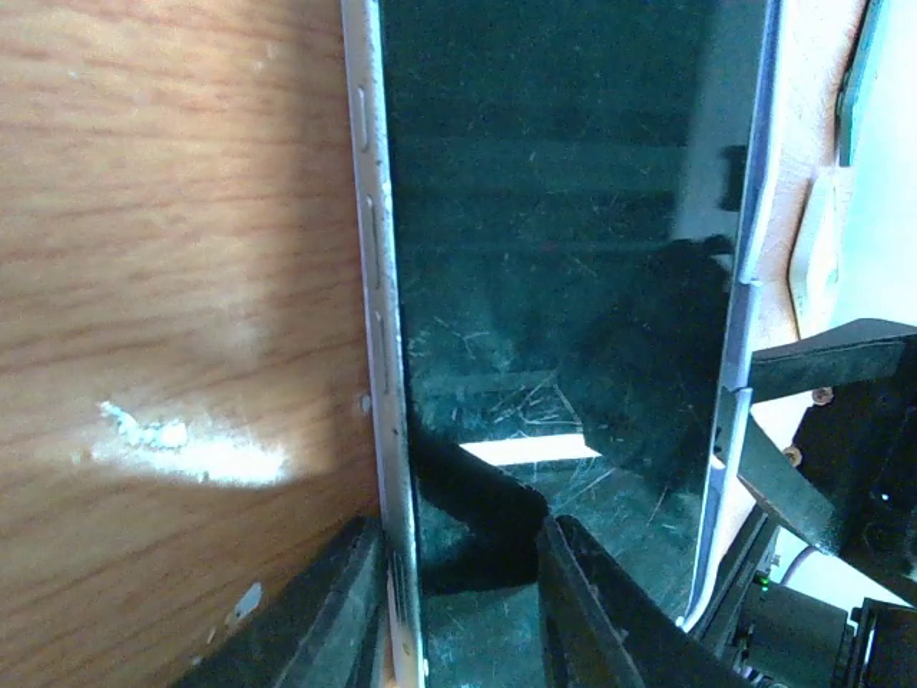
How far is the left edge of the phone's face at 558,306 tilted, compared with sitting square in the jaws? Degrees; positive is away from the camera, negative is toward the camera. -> -23
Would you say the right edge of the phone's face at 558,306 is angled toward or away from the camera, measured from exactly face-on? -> away from the camera
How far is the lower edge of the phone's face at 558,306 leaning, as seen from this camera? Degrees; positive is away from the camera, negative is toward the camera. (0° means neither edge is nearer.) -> 14
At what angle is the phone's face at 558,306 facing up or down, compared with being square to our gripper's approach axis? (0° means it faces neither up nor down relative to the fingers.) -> 8 degrees up
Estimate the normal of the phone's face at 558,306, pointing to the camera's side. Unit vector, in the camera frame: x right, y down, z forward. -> (0.39, 0.26, -0.89)
